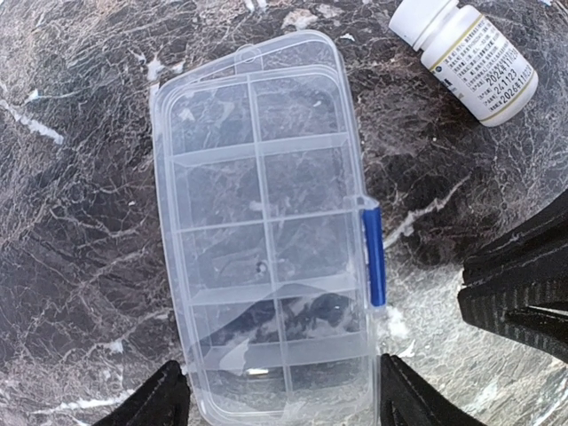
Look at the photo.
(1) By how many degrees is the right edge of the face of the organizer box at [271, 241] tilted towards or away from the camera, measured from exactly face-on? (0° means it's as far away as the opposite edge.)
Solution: 4 deg towards the camera
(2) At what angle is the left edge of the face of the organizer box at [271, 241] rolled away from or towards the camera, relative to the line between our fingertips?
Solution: 2 deg away from the camera
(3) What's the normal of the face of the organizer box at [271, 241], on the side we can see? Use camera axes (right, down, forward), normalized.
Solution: x=-0.03, y=0.00, z=-1.00
